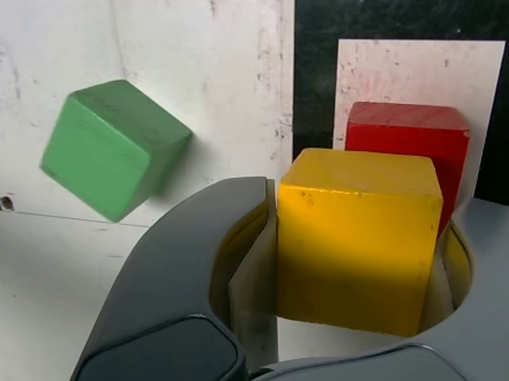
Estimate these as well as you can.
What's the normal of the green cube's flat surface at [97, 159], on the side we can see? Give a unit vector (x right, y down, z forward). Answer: [-0.21, 0.34, -0.92]
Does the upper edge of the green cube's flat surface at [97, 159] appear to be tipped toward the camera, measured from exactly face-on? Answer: Yep
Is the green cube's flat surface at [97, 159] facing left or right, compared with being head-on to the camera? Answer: Left
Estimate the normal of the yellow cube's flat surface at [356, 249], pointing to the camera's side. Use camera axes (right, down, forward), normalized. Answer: [-0.27, 0.24, -0.93]
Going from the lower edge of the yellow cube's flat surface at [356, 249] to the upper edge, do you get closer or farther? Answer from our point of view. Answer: Closer
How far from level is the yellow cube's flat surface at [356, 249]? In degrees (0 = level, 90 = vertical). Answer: 6 degrees
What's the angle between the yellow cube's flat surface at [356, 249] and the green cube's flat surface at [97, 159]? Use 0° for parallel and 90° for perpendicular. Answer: 7 degrees
